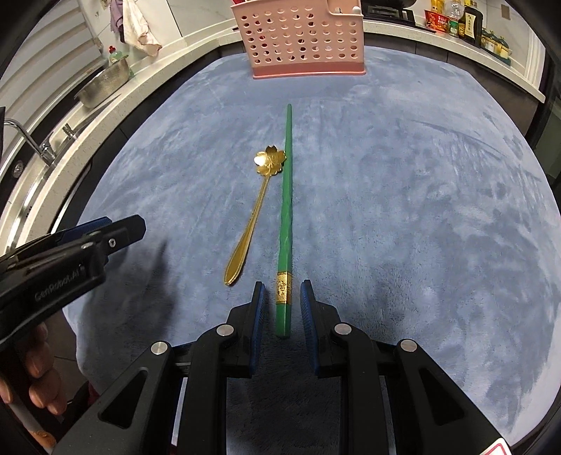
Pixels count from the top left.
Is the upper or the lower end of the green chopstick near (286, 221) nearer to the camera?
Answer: Lower.
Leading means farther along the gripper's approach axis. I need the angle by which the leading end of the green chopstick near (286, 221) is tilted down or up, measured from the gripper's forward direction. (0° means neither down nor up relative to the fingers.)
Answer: 48° up.
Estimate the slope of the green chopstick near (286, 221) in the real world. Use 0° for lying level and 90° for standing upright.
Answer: 1°.
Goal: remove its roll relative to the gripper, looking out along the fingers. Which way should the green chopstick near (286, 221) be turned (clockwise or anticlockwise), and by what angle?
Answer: Turn it 3° anticlockwise.
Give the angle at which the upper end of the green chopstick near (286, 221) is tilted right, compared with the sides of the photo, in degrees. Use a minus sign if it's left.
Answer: 2
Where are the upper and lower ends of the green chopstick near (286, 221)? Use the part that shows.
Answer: (289, 104) and (282, 338)
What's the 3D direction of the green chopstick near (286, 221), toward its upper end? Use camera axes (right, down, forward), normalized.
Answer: [0.04, -0.87, 0.49]
